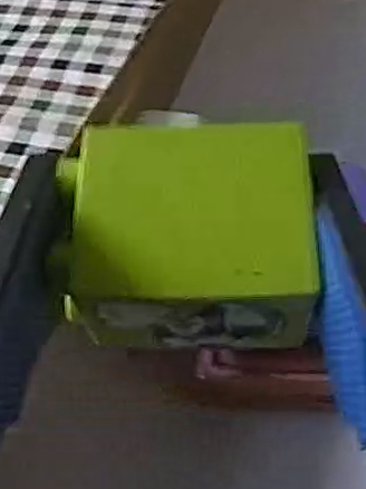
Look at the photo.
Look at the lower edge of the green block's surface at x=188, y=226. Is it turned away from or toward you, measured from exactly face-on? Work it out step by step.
Normal (right, down, forward): (-0.01, -0.32, -0.95)
Result: toward
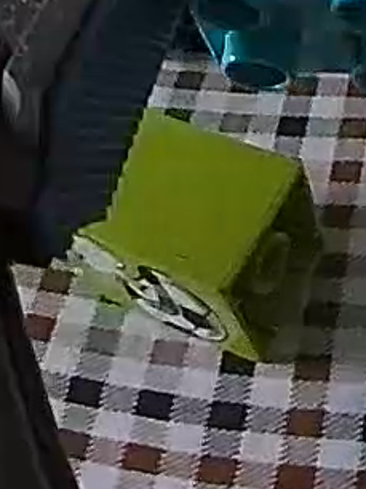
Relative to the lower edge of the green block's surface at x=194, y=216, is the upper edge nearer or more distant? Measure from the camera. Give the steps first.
Normal (right, down, forward): (-0.24, -0.51, -0.83)
Result: more distant
